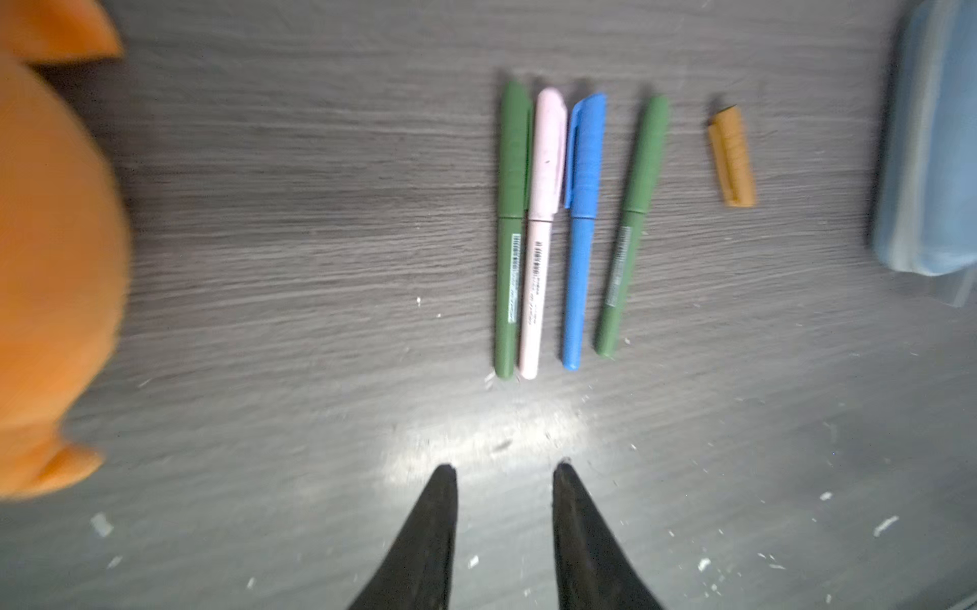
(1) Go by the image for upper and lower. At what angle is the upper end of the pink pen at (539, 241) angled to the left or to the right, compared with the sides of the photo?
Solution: Right by 6°.
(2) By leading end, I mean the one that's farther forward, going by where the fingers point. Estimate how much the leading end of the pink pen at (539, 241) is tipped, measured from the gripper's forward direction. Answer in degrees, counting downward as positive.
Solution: -74
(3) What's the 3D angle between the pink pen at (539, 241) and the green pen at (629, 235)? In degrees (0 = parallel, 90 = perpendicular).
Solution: 7°.
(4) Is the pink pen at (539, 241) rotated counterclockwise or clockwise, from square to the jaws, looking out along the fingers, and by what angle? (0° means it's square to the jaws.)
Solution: CW by 5°.
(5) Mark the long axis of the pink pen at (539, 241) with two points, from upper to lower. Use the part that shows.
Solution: (554, 87) and (526, 378)
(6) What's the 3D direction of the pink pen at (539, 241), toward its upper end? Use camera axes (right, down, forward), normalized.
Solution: (0.08, -0.97, -0.22)
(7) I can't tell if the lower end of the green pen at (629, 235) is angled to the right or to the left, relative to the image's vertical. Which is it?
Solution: Left.
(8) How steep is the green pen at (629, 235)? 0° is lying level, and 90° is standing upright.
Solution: 2°.
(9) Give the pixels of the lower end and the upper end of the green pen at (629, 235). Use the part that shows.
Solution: (602, 356) and (662, 96)
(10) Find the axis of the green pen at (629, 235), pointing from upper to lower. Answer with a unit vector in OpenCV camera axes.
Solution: (-0.19, 0.97, 0.18)
